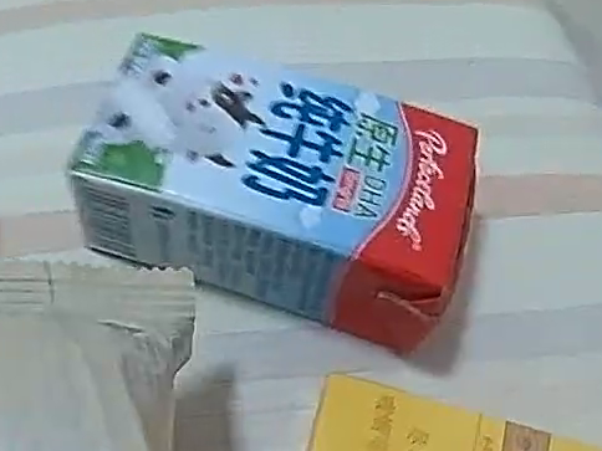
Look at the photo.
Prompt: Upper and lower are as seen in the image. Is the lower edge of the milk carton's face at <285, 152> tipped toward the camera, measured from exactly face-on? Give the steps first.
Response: Normal (right, down, forward): x=0.12, y=-0.52, z=-0.85
Result: Yes.

